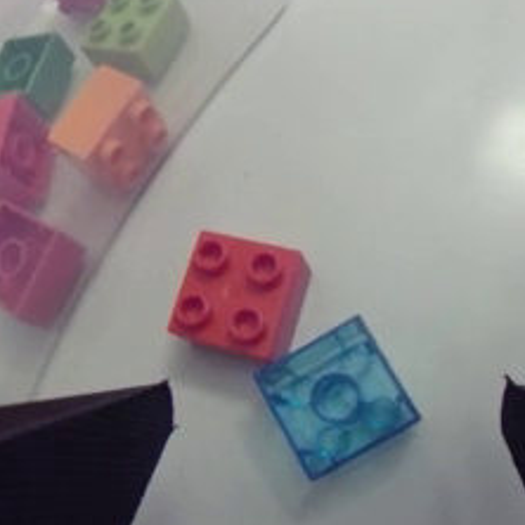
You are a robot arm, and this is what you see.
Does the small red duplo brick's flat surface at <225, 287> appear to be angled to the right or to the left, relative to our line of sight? left
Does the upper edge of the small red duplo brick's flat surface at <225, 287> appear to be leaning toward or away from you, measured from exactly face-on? away
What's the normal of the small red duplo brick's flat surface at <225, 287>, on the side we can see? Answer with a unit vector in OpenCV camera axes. x=-0.20, y=-0.29, z=-0.93
